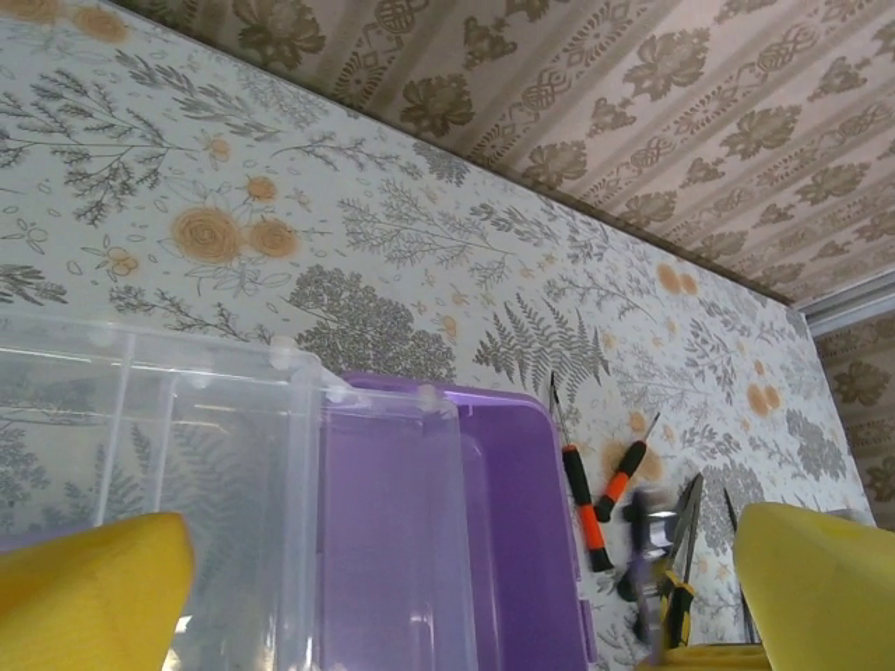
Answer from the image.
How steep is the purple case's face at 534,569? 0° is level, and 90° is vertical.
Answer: 89°
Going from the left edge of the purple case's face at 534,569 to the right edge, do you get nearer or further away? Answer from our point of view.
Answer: Nearer
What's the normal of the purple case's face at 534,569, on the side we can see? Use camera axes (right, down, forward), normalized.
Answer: (-0.83, -0.21, -0.51)
